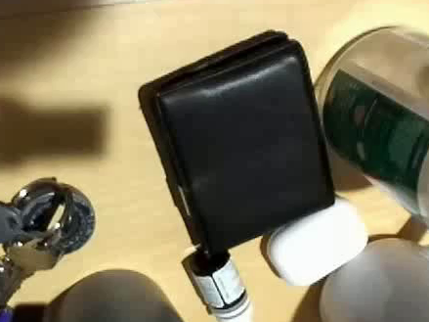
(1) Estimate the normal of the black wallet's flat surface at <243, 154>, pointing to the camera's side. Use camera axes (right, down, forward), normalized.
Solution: [0.33, 0.39, -0.86]
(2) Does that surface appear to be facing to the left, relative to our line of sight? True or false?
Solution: false
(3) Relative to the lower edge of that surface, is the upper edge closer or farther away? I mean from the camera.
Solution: closer
